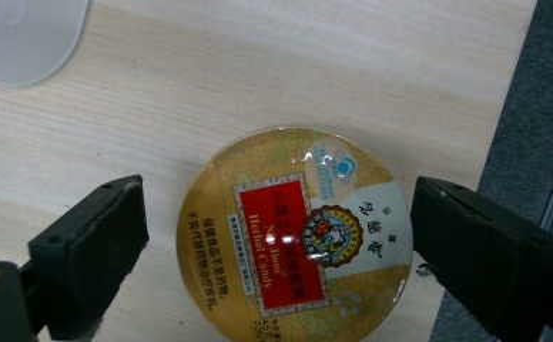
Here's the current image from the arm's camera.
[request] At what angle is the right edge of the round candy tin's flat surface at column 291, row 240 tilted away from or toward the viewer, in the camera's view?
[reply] away by 5 degrees
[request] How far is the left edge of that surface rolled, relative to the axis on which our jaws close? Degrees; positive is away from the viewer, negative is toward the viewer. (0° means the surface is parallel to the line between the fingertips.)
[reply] 2
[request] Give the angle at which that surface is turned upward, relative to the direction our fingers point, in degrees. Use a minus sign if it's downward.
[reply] 15
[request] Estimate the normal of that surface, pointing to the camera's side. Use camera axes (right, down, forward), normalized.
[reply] x=0.05, y=0.05, z=-1.00
